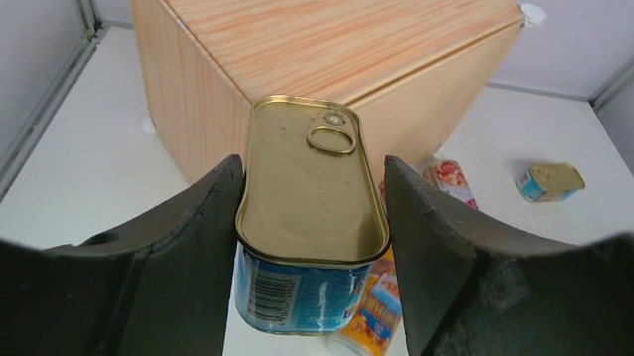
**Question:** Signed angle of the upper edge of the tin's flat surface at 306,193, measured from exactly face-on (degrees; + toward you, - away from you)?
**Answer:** -42

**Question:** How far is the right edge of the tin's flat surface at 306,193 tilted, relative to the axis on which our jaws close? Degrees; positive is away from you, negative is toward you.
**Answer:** 10

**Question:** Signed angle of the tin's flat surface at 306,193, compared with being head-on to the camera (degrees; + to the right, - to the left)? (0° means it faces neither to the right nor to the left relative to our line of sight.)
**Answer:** 10

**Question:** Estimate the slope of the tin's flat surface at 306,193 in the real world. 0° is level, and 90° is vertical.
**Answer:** 12 degrees

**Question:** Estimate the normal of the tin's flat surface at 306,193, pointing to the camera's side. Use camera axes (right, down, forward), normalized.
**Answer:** [0.15, -0.69, -0.71]

